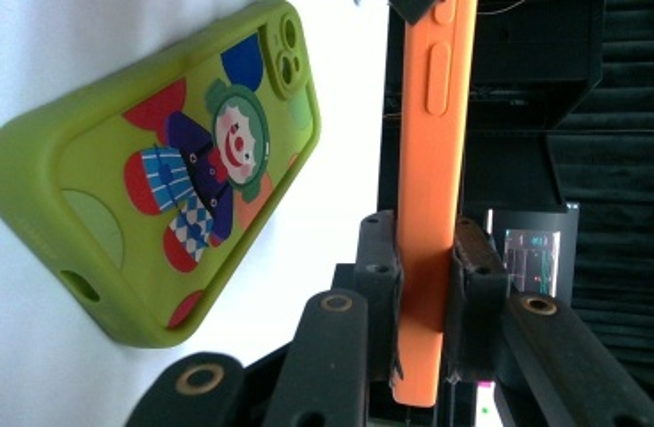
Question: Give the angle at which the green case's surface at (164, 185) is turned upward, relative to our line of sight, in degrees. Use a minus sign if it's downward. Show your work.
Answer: Normal (right, down, forward): (0.94, 0.06, -0.33)
Result: -3

